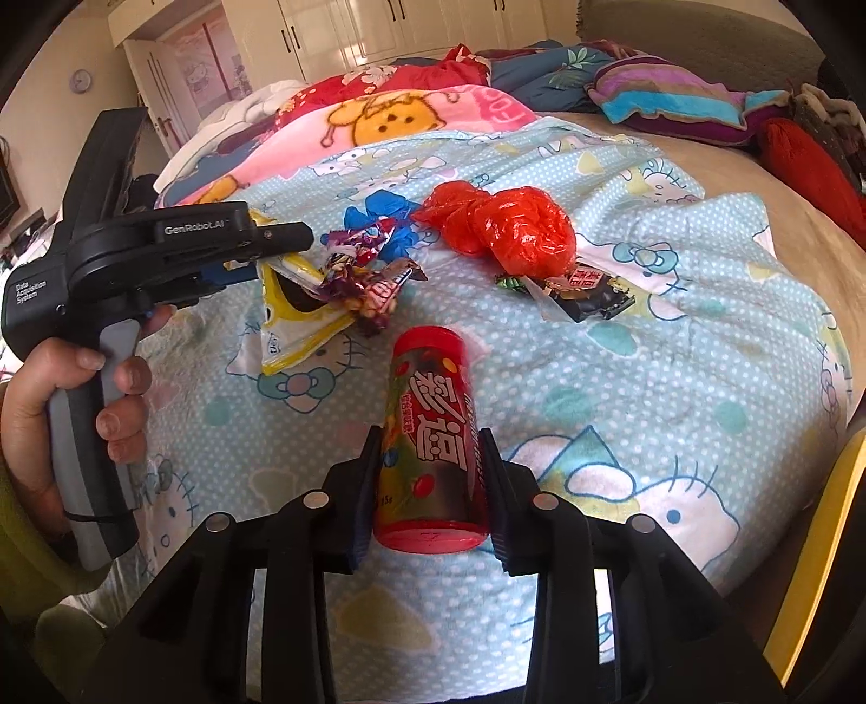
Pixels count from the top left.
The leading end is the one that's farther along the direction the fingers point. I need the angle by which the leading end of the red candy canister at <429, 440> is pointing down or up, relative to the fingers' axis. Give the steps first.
Ends: upper <428, 325>; lower <431, 554>
Axis, lower to upper (right, down, forward): x=-0.01, y=-0.64, z=0.77
Fingers: x=-0.01, y=-0.25, z=0.97
Result: 25 degrees up
